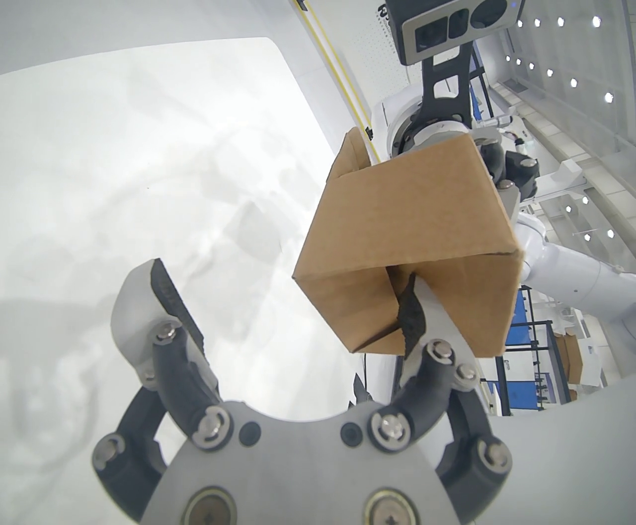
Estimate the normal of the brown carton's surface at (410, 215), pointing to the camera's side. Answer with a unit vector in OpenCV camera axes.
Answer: x=-0.43, y=-0.61, z=-0.67
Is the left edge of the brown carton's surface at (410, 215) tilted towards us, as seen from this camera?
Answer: no
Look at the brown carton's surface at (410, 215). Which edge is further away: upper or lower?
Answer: the upper edge
